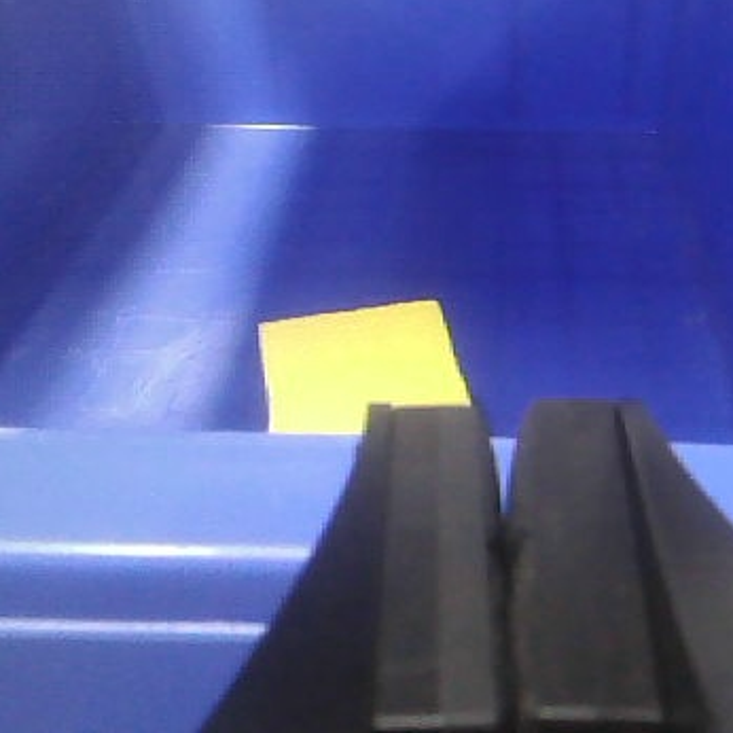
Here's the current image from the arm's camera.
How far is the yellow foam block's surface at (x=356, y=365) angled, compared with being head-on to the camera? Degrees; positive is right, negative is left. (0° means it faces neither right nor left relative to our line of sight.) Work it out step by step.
Normal (right, down, forward): [-0.04, -0.67, -0.74]
Result: -4
